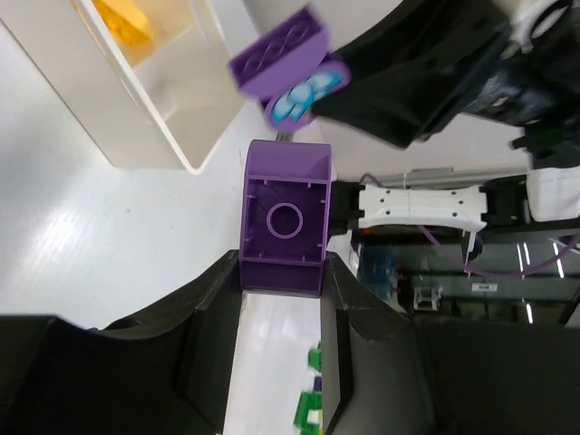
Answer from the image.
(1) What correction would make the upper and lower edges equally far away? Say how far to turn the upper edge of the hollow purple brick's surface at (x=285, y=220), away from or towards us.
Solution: turn it away from us by 4°
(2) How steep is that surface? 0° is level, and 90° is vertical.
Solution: 70°
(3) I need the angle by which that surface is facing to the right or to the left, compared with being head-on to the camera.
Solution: to the left by 5°
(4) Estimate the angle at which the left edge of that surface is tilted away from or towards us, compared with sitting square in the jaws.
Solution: away from us by 4°
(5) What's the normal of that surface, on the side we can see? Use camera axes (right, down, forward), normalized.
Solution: x=-0.07, y=0.07, z=-1.00
